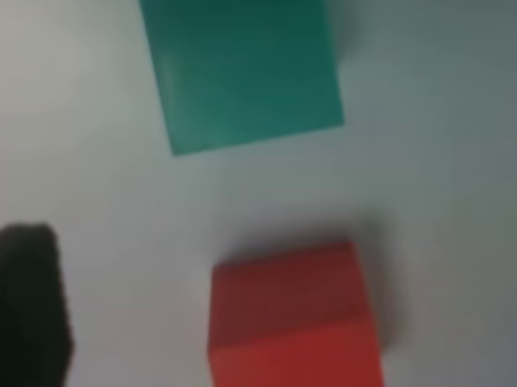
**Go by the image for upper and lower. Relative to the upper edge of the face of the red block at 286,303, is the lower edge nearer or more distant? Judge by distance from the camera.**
nearer

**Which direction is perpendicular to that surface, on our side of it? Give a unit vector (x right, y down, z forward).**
(-0.15, -0.86, -0.49)

